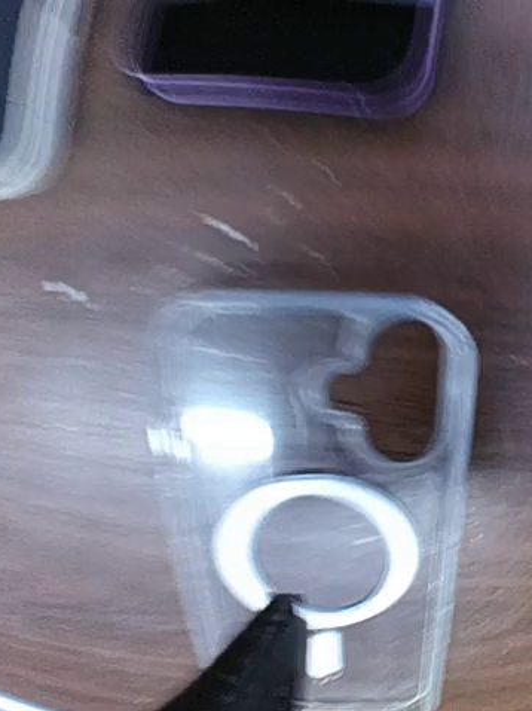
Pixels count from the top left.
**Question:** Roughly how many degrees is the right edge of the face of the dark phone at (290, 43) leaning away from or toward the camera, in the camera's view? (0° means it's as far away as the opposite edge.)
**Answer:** 8° toward the camera

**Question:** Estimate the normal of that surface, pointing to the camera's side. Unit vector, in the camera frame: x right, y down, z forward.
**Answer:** [-0.18, 0.19, -0.96]

